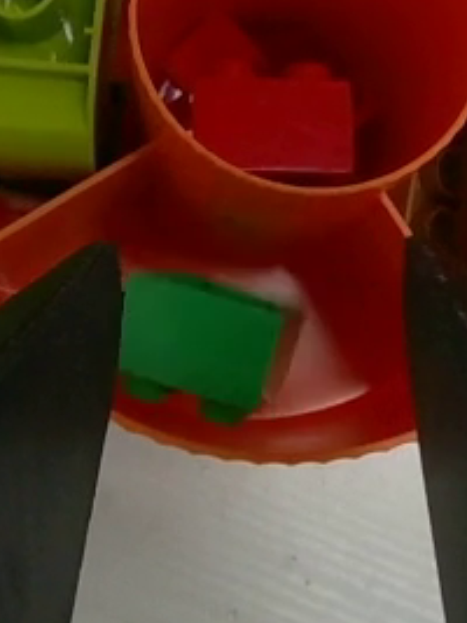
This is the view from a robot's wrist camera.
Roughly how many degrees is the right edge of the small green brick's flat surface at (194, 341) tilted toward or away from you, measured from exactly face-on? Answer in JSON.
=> {"direction": "away", "degrees": 1}
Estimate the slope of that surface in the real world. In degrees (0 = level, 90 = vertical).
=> 9°
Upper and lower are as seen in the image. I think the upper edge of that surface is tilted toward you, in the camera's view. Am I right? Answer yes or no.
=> no
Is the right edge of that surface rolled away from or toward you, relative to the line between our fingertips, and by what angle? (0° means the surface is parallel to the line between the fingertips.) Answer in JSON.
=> {"direction": "away", "degrees": 8}
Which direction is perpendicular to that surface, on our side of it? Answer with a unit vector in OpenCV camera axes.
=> [0.06, -0.22, -0.97]
